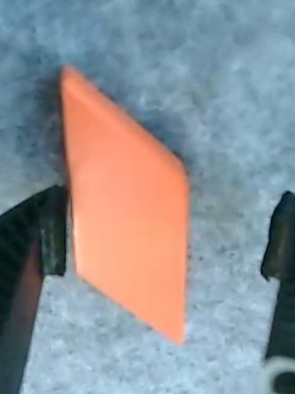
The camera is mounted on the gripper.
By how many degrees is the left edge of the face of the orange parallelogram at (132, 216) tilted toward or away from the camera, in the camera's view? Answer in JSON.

{"direction": "toward", "degrees": 5}

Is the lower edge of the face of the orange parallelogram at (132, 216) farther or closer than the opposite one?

farther

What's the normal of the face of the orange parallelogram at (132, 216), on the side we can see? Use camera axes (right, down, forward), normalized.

(0.10, 0.56, -0.82)

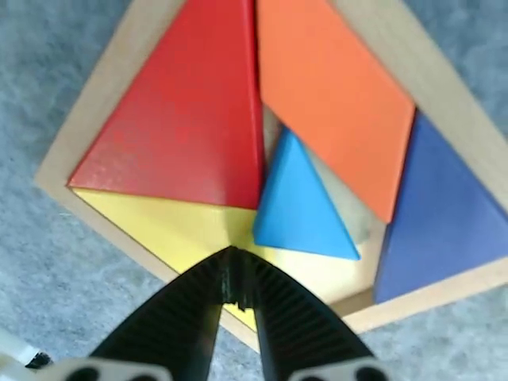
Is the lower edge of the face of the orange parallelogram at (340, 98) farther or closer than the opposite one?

farther

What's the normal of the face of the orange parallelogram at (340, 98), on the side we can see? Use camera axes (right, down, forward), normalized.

(-0.23, 0.54, -0.81)

